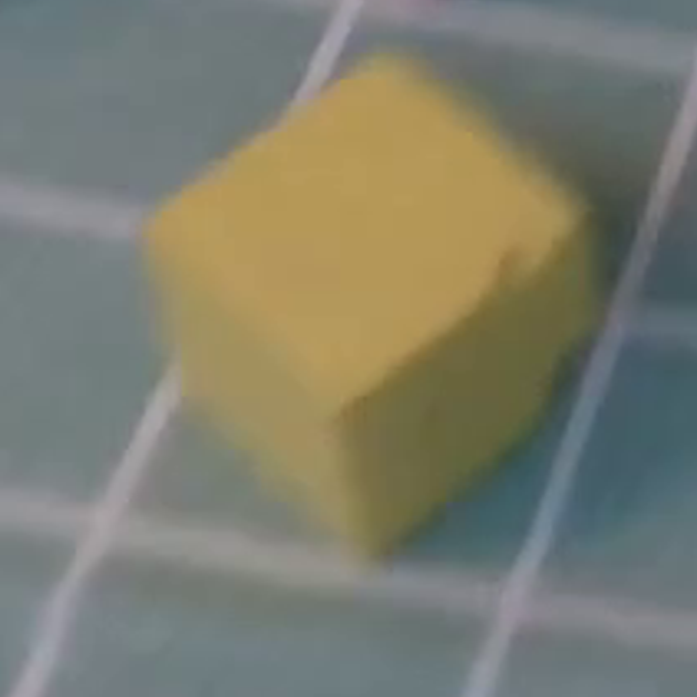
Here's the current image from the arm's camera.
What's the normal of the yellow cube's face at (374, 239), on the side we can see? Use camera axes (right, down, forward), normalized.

(-0.11, -0.51, -0.85)

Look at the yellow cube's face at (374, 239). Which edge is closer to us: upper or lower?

lower

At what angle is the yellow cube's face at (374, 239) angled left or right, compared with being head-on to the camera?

left by 7 deg

